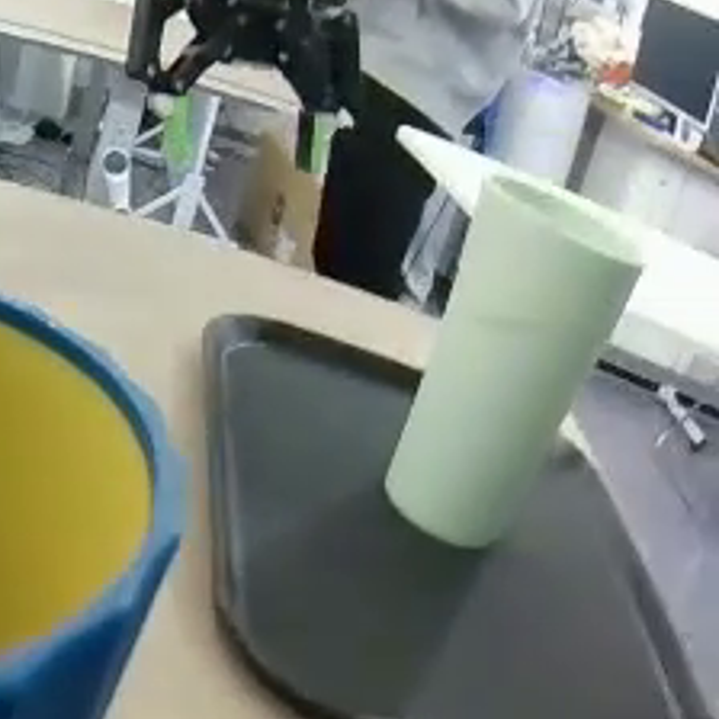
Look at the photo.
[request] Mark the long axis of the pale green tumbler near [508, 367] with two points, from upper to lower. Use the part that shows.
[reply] [577, 195] and [428, 534]
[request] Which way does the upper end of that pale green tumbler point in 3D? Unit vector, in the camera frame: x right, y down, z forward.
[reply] (0.36, -0.84, -0.41)
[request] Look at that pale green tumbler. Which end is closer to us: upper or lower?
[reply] Upper
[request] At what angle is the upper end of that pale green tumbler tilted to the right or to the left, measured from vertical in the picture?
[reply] Right by 24°
